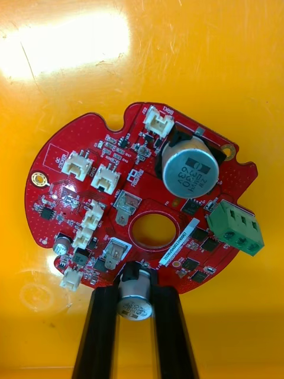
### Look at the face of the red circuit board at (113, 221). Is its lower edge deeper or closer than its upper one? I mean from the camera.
deeper

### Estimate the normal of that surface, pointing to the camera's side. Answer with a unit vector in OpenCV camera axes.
(0.02, 0.42, -0.91)

